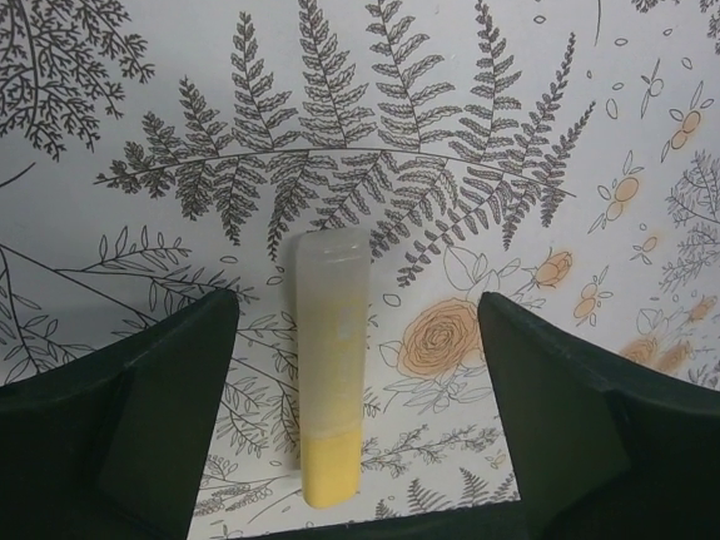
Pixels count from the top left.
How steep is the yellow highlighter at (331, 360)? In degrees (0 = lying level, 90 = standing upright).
3°
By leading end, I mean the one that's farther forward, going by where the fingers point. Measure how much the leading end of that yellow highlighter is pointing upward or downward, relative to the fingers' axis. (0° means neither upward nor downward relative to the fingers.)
upward by 66°
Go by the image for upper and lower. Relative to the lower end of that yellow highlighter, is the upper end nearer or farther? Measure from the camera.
nearer
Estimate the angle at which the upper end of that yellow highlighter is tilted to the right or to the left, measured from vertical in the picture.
to the right by 1°
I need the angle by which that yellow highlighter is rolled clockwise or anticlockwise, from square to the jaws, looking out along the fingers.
clockwise by 2°
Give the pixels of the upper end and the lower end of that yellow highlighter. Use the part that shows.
(334, 228) and (329, 508)
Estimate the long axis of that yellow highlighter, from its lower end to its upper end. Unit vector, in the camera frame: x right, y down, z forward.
[0.04, -0.87, -0.49]
